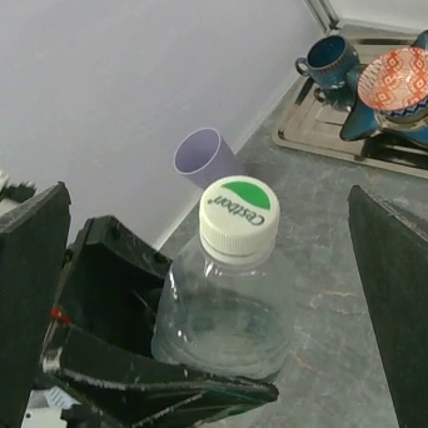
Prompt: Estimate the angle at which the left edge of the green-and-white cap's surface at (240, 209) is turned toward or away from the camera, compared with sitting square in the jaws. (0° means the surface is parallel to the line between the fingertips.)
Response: 1° toward

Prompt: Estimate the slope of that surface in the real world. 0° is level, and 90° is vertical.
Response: 36°

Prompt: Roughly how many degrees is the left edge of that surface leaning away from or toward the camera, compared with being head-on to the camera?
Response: 4° toward

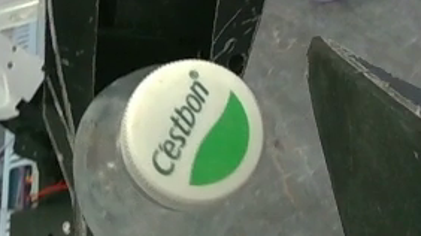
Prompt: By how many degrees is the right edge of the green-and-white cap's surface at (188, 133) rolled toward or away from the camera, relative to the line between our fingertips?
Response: 4° away

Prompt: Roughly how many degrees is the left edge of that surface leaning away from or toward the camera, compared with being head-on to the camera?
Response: 8° toward

